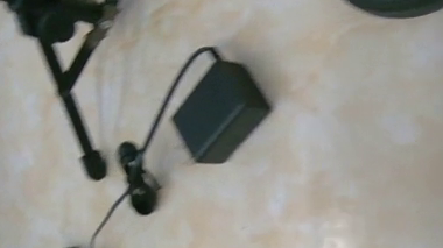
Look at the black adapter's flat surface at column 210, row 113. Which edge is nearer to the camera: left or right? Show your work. Normal (right, down, forward): (-0.67, -0.08, -0.74)
Result: Right
